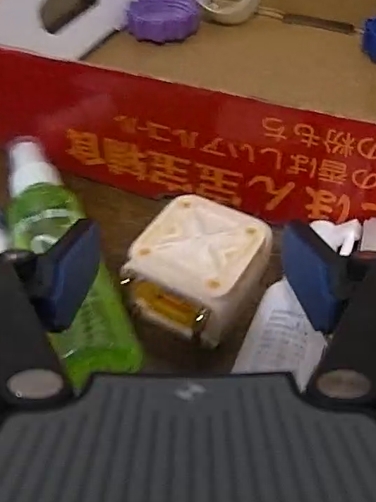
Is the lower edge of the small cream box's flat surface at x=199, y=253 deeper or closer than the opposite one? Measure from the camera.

Closer.

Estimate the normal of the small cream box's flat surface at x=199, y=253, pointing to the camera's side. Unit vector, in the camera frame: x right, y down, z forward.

(-0.02, -0.58, -0.81)

